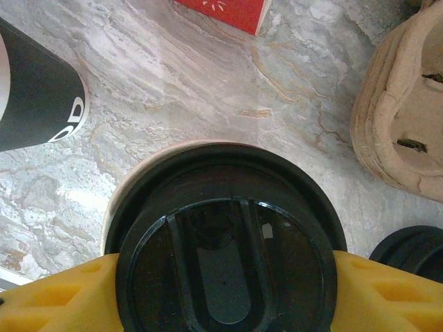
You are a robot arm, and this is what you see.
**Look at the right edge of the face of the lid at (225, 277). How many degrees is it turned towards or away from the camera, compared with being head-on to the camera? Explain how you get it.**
Normal (right, down, forward): [0.03, 0.06, -1.00]
Result: 3 degrees away

